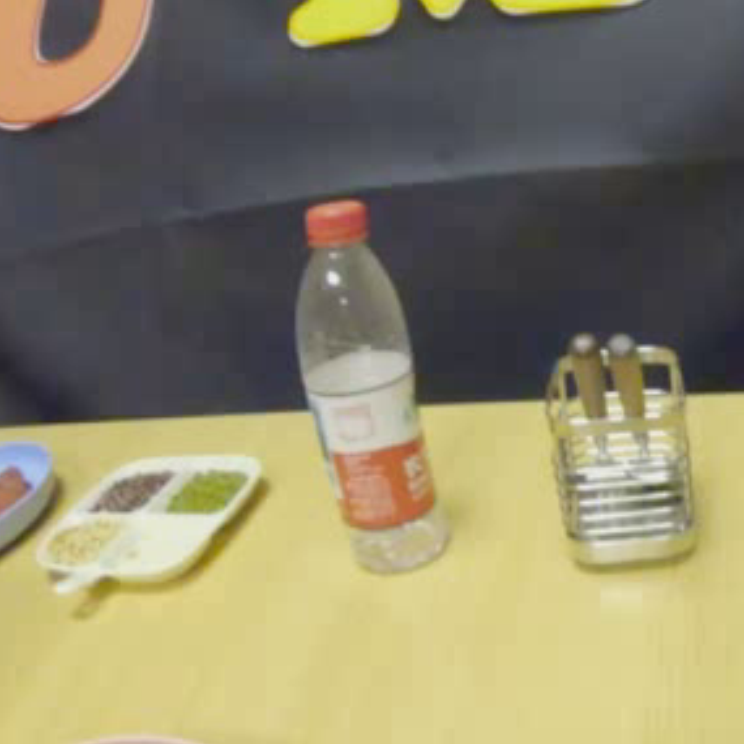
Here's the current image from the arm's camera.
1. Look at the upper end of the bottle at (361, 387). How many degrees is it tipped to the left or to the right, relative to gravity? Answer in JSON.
{"direction": "right", "degrees": 1}
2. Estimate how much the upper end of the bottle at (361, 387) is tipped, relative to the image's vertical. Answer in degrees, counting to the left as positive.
11
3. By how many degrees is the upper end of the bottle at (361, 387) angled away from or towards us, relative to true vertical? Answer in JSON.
{"direction": "away", "degrees": 7}
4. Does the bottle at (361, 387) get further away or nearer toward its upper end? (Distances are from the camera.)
Nearer.
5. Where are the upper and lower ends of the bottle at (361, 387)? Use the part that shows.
(337, 201) and (406, 570)
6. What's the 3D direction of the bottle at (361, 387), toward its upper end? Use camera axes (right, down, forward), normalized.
[-0.17, -0.96, -0.21]
